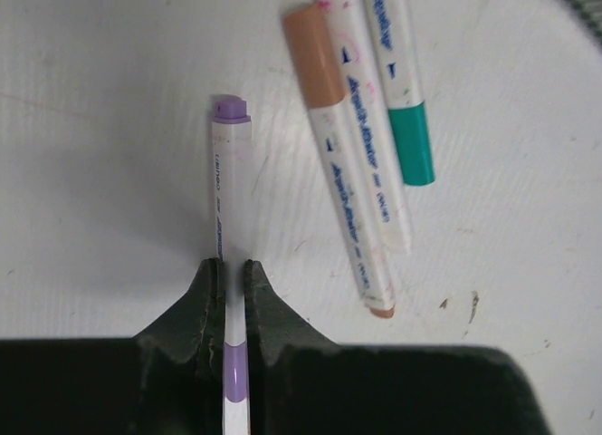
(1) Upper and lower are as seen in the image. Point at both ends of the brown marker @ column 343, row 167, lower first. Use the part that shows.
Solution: column 382, row 319 and column 301, row 8
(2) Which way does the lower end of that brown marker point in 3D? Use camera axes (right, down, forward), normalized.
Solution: [0.28, 0.86, 0.42]
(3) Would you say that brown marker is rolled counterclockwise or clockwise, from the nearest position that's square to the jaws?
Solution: counterclockwise
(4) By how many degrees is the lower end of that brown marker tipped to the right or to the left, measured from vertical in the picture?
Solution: 15° to the right
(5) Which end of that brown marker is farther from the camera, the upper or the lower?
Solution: the lower end
